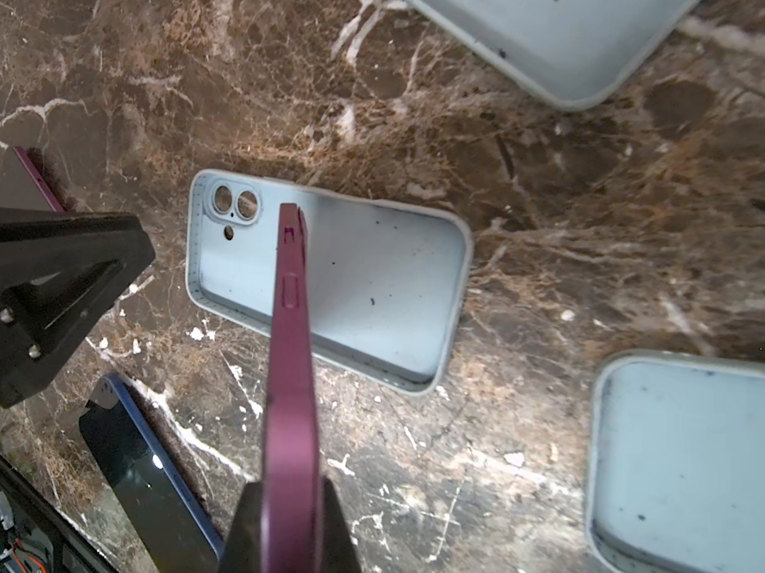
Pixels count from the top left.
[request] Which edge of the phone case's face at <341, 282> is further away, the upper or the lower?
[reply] Lower.
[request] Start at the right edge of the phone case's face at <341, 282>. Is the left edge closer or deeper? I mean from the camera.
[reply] Deeper.
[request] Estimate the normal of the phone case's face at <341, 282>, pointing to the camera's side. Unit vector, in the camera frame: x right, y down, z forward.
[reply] [-0.36, 0.16, -0.92]
